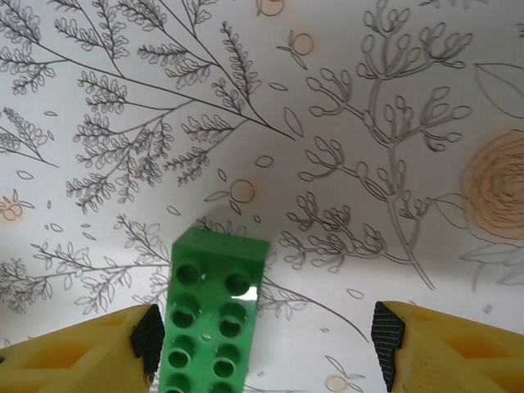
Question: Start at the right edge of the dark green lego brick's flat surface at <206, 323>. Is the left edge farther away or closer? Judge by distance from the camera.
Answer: farther away

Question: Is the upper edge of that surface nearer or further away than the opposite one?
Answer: nearer

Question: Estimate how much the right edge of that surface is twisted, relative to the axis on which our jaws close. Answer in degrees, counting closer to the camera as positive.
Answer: 6

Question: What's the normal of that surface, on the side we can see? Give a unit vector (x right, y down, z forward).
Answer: (-0.12, 0.19, -0.97)

